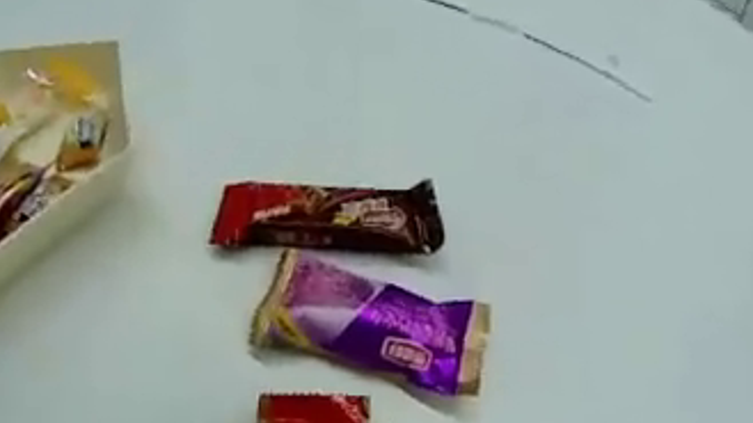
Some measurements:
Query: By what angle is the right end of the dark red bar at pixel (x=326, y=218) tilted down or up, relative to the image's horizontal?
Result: down by 4 deg
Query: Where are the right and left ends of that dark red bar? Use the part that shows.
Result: (x=443, y=226) and (x=209, y=212)
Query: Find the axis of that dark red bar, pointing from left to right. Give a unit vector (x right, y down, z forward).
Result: (1.00, 0.07, 0.07)
